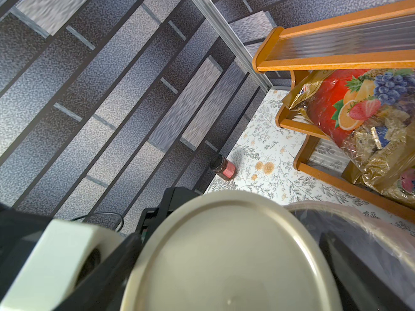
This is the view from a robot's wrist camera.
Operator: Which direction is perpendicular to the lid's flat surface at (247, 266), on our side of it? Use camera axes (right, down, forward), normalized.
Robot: [-0.17, -0.41, -0.89]
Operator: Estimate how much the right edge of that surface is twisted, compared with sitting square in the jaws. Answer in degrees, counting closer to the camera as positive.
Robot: 5
